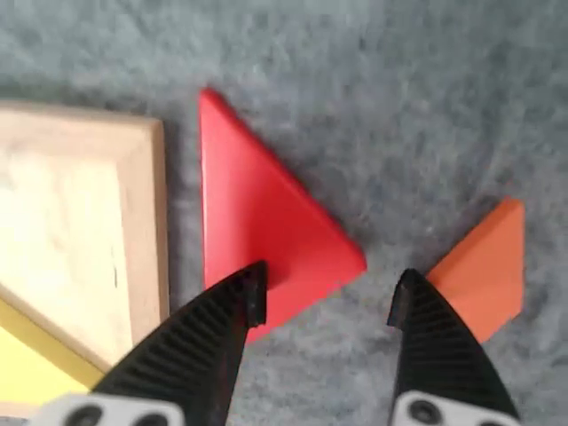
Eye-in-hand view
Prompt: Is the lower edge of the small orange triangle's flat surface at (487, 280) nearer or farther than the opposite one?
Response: Farther

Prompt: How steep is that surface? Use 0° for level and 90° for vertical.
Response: 3°

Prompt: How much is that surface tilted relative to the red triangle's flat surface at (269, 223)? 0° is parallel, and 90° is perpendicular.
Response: 4°

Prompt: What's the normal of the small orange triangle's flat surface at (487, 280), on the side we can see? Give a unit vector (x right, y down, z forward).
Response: (0.01, 0.49, -0.87)

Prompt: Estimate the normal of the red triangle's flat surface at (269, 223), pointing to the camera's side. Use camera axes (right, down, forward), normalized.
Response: (-0.06, 0.51, -0.86)

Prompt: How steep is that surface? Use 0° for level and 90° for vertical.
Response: 2°

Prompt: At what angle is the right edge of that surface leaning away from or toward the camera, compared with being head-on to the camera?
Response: Toward by 6°

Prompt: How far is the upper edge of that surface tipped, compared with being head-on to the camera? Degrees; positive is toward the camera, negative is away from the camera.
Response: 32

